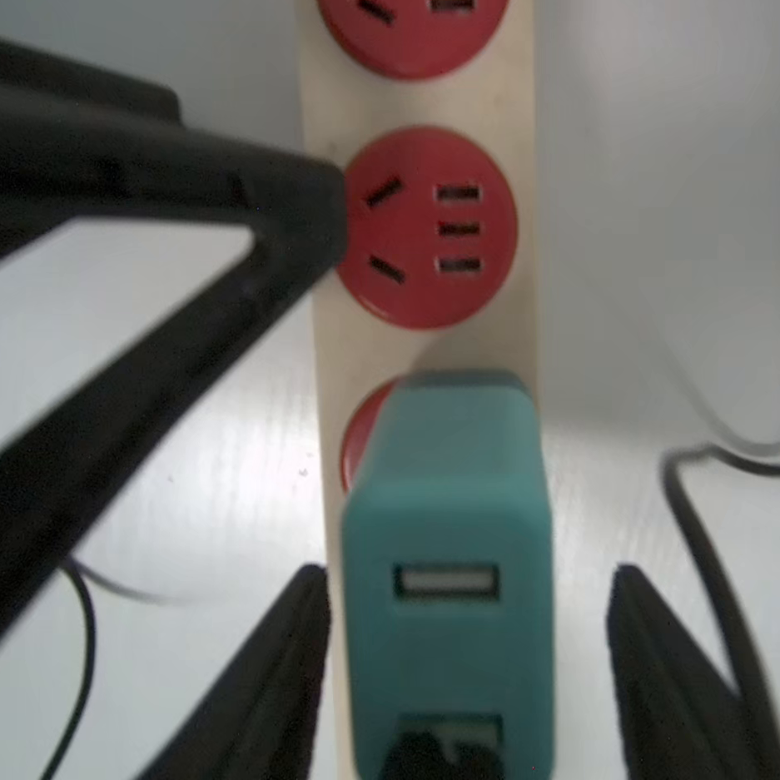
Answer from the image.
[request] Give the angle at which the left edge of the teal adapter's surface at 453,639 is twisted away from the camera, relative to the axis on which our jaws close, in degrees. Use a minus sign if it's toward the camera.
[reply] -1
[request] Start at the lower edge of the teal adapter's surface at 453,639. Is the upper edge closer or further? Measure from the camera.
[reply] closer
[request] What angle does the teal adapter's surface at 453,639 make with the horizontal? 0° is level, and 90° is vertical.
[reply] 6 deg
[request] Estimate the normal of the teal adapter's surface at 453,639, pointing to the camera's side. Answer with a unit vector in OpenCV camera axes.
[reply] [-0.12, 0.20, -0.97]
